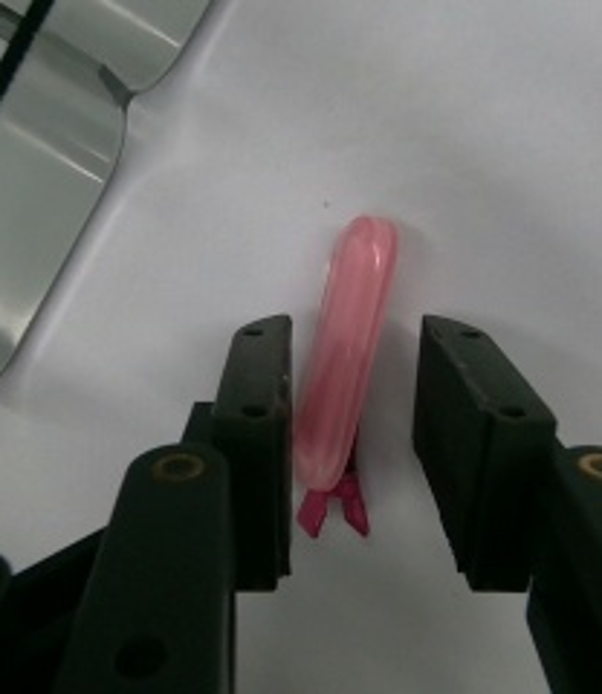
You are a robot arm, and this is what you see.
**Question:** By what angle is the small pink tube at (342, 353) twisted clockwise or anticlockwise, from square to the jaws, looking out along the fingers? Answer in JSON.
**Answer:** {"direction": "clockwise", "degrees": 12}

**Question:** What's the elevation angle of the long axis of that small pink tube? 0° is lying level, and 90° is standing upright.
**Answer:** 4 deg

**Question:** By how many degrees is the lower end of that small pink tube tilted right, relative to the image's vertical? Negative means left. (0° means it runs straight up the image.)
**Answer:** -12

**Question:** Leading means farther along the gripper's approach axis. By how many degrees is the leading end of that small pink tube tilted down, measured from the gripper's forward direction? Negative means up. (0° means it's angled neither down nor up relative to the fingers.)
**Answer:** -73

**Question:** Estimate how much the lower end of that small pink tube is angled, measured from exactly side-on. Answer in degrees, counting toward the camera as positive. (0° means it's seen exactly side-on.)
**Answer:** -1

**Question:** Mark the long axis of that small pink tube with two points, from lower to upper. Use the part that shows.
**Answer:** (313, 489) and (372, 217)

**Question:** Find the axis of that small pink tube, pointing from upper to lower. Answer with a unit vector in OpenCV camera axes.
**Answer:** x=-0.21, y=0.98, z=0.02

